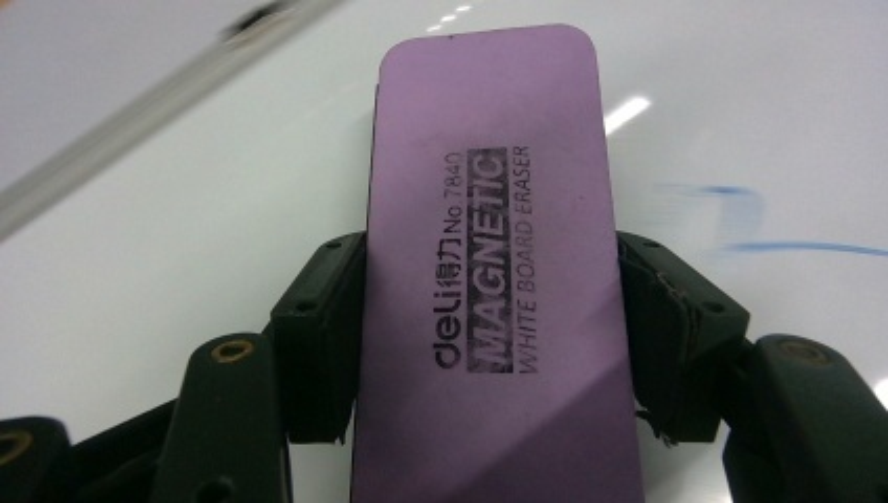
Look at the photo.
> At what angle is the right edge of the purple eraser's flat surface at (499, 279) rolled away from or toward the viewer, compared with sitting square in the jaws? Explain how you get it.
Normal (right, down, forward): [-0.11, -0.25, -0.96]
Line between the fingertips: [1.00, 0.00, 0.00]
Result: 6° toward the viewer
